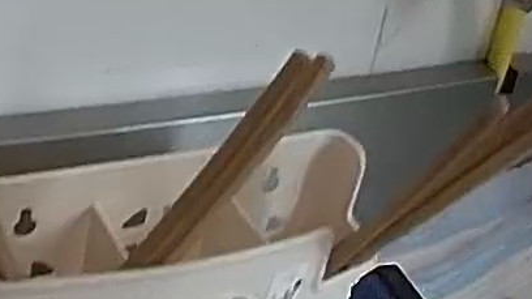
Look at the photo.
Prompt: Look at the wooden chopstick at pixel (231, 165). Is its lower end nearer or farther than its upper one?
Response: Farther.

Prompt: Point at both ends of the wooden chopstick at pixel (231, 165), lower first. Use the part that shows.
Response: (135, 275) and (323, 52)

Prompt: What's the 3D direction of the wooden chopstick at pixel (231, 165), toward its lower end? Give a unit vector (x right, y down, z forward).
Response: [-0.59, 0.68, 0.43]

